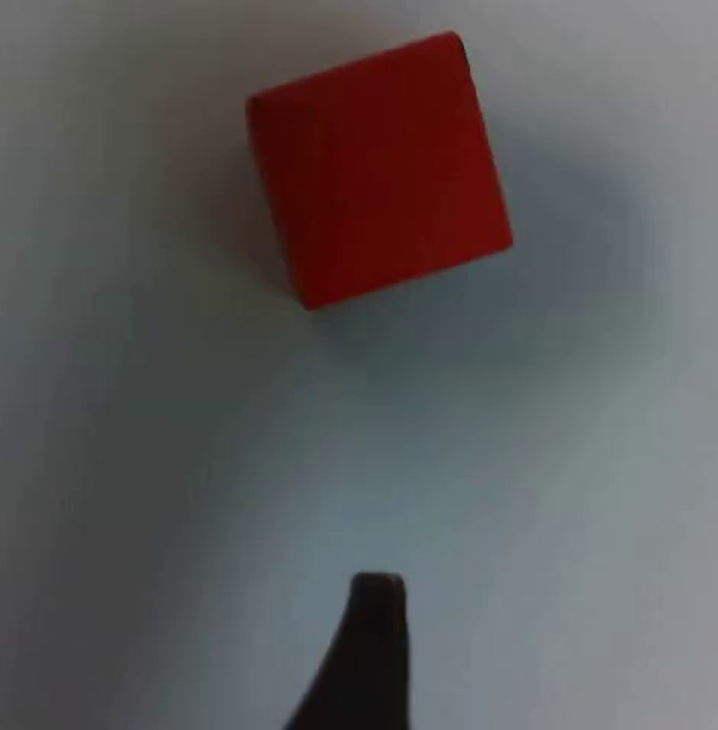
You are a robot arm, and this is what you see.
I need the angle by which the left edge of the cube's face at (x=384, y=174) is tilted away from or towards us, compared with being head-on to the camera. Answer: 7 deg towards us
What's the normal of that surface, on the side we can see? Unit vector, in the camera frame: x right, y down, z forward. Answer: (0.09, 0.06, -0.99)
